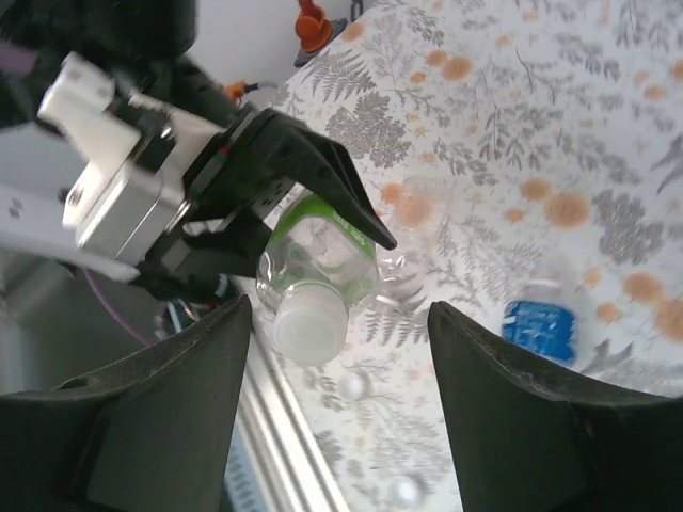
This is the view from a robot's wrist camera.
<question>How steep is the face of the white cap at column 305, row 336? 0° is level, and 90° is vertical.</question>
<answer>49 degrees</answer>
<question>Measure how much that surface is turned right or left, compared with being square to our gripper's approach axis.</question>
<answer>Right by 1 degree</answer>
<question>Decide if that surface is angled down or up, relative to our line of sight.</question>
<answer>Down</answer>
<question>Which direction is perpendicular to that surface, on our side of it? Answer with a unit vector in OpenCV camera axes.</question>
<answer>(0.01, 0.36, -0.93)</answer>
